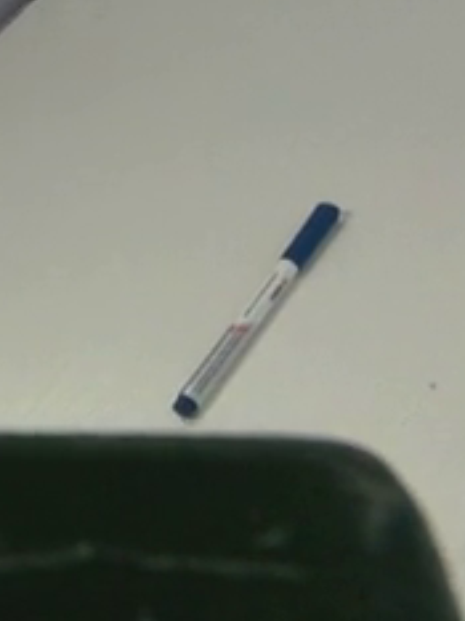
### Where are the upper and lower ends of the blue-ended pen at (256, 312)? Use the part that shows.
(334, 204) and (180, 416)

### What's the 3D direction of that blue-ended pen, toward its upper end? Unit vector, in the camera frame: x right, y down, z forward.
(0.52, -0.73, 0.45)

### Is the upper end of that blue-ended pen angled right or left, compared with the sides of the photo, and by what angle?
36° right

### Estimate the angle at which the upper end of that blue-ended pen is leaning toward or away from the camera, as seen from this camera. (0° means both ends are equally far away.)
28° away

